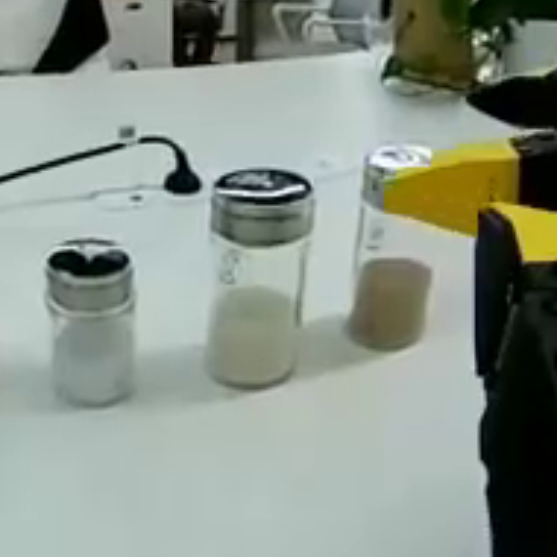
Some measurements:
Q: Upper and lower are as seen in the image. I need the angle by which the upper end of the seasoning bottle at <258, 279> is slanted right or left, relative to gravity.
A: 0 deg
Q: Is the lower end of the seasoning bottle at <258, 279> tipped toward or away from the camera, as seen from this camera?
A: away from the camera
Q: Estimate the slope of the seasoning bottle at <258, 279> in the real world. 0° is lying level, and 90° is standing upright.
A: 90 deg
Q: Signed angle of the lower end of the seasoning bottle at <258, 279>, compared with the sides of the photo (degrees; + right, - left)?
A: -5
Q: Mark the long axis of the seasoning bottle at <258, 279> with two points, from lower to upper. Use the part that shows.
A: <247, 388> and <267, 168>
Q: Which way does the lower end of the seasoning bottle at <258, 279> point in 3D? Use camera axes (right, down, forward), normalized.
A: x=-0.06, y=0.86, z=0.51
